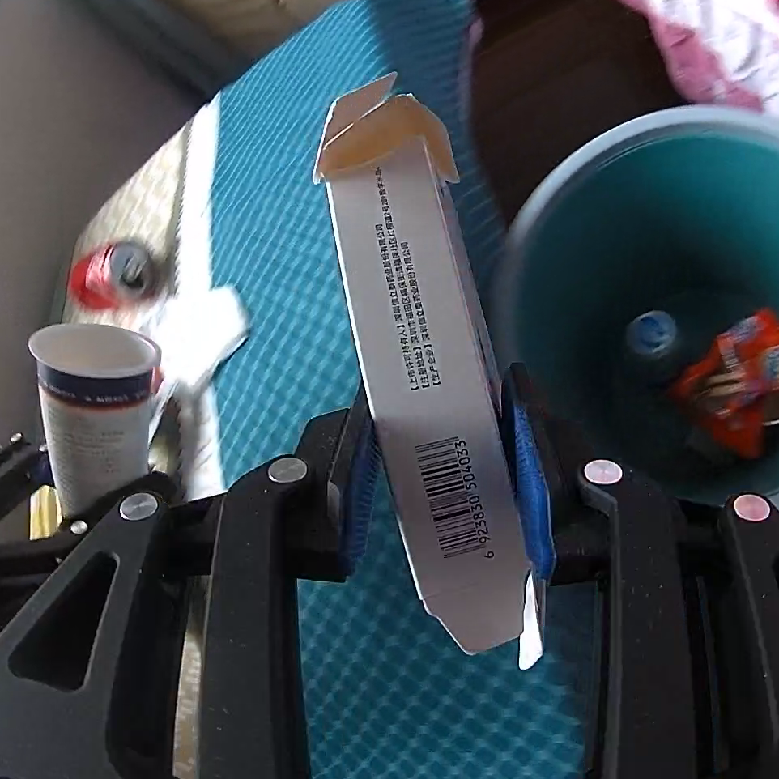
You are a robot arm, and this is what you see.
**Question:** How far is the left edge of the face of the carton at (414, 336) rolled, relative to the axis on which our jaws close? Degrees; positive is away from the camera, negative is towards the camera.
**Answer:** 0

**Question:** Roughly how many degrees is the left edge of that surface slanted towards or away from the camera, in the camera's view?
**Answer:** 3 deg away

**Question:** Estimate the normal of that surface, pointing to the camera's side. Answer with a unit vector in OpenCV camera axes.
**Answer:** x=-0.11, y=0.00, z=-0.99

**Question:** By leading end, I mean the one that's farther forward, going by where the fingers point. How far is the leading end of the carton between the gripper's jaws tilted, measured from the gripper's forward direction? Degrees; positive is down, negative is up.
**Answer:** -62

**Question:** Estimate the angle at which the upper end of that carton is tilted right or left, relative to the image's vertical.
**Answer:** 12 deg left

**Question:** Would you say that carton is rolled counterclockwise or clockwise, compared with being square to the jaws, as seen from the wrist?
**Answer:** counterclockwise

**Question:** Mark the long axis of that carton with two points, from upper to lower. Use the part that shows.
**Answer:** (368, 78) and (489, 649)

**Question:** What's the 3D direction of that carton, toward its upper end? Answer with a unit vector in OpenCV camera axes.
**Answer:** x=-0.20, y=-0.98, z=-0.01

